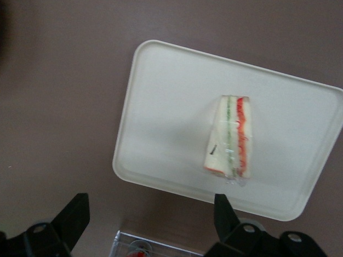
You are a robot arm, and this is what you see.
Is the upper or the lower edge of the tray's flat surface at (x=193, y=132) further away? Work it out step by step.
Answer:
Normal (right, down, forward): (-0.05, 0.23, -0.97)
Result: Lower
